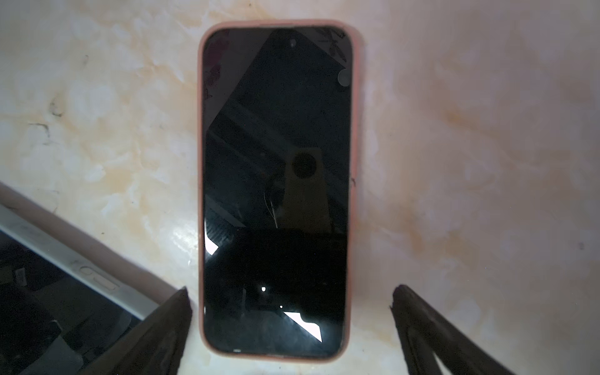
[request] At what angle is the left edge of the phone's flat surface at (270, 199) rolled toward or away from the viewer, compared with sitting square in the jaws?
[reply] 3° away.
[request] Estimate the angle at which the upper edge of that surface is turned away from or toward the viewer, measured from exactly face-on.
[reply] 7° toward.
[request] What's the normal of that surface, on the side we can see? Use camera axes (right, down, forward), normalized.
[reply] [-0.02, 0.07, -1.00]
